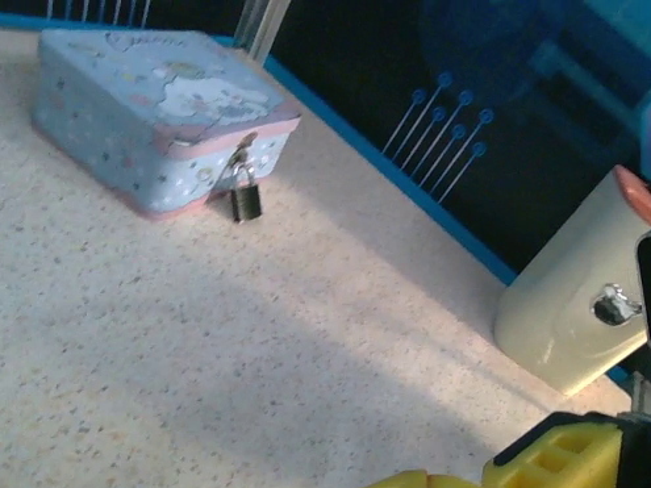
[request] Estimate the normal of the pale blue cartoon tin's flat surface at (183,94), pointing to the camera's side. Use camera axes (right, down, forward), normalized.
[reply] [0.44, -0.71, -0.55]
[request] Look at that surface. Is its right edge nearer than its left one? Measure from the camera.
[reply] no
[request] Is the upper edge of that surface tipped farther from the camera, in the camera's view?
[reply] yes
